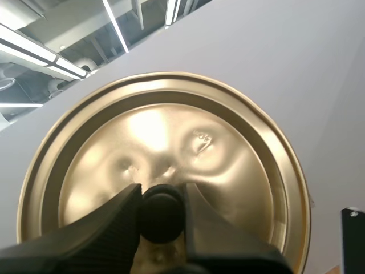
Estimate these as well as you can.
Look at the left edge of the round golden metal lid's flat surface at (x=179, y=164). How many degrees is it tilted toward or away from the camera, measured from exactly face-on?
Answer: Away by 4 deg.
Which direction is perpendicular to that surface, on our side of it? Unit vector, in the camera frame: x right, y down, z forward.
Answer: (-0.06, -0.13, -0.99)
